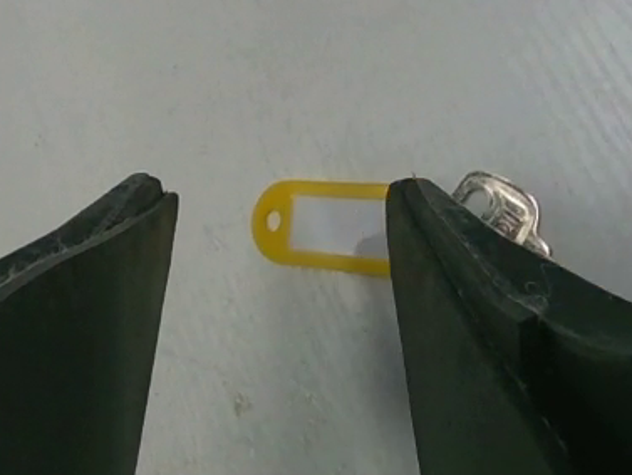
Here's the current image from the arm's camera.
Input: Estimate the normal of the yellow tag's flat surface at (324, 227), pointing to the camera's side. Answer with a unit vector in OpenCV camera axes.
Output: [-0.48, -0.03, -0.88]
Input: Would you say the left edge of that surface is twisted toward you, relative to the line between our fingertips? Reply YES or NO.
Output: NO
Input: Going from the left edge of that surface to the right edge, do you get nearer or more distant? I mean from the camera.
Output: nearer
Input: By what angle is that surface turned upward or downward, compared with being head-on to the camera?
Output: 2° up
